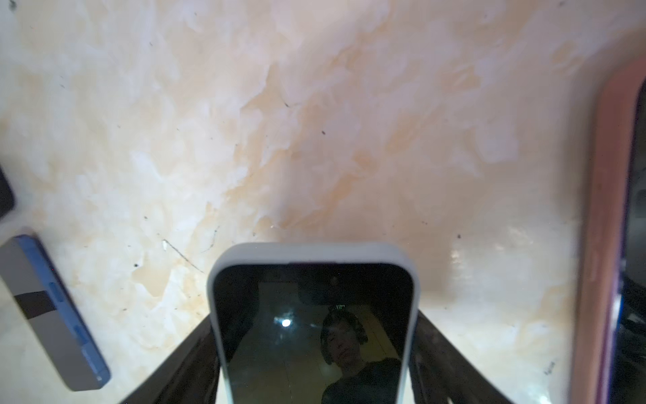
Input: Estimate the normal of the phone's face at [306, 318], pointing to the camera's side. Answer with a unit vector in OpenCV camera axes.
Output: (0.01, 0.34, -0.94)
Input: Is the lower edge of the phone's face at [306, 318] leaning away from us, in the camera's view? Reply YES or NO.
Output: YES
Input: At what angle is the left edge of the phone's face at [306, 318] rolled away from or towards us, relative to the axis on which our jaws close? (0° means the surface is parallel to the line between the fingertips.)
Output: away by 2 deg
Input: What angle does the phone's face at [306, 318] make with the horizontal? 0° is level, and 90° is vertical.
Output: 17 deg
